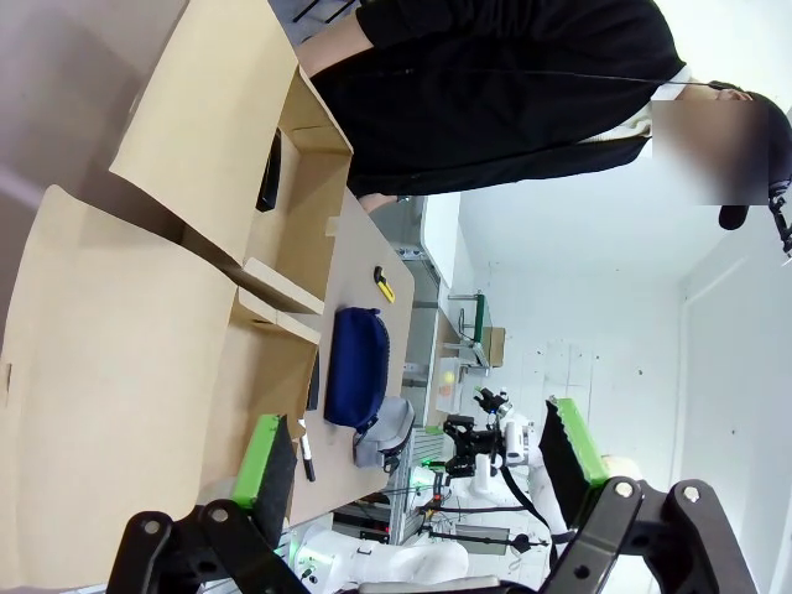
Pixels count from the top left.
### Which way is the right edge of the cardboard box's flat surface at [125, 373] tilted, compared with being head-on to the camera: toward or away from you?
Away from me

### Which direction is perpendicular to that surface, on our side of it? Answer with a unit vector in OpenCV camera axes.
(0.95, 0.03, -0.31)

